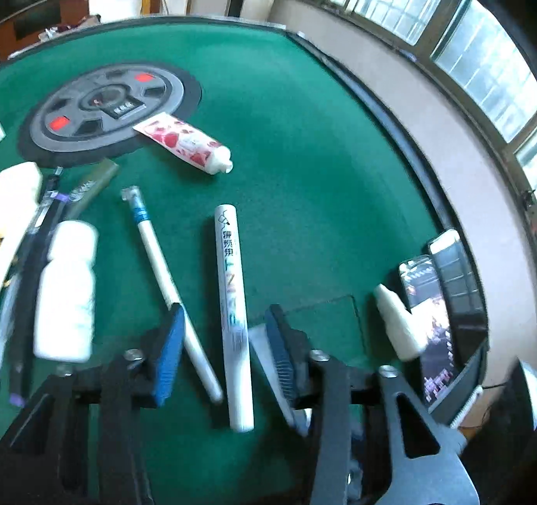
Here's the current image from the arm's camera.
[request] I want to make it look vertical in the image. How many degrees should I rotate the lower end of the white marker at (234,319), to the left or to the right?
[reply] turn it left by 4°
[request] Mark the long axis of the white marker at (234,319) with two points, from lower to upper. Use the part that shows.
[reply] (242,431) and (225,204)
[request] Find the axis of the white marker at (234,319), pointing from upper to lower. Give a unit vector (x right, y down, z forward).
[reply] x=0.13, y=0.93, z=-0.35
